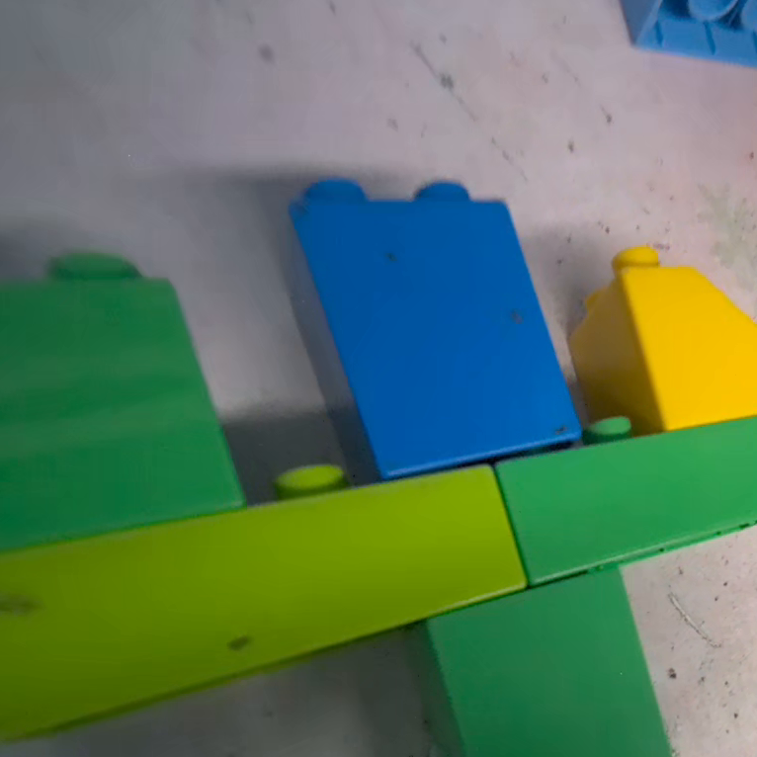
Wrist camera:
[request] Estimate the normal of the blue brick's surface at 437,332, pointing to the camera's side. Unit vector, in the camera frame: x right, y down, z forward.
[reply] [0.09, -0.33, -0.94]
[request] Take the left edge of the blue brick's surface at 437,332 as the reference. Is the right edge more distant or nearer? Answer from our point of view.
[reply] more distant
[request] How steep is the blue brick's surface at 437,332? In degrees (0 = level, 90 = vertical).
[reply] 0°
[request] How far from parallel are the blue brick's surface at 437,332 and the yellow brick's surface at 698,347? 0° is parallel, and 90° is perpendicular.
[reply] 2°
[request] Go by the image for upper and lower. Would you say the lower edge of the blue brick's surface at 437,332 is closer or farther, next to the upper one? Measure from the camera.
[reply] closer
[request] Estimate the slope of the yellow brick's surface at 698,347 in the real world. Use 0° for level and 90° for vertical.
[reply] 2°
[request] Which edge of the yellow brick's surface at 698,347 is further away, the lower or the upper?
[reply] upper
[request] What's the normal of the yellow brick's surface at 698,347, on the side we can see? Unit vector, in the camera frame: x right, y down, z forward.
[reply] [0.07, -0.36, -0.93]
